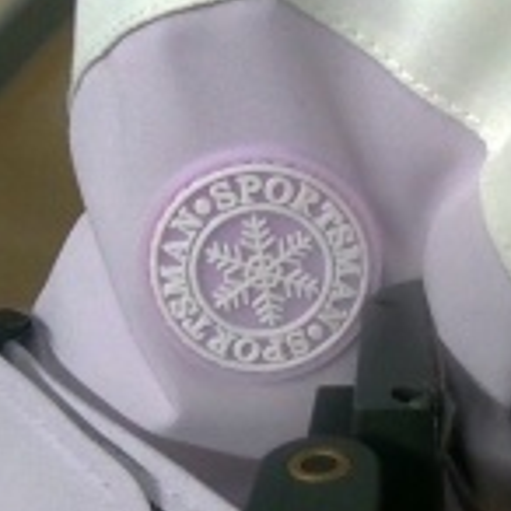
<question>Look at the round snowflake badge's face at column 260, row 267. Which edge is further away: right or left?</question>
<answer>The left edge.</answer>
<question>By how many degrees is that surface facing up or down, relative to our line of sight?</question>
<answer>Down by 15°.</answer>
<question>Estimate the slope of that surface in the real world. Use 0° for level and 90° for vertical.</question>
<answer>52°.</answer>
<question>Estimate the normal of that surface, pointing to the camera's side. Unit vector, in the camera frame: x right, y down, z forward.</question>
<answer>(-0.15, 0.23, -0.96)</answer>
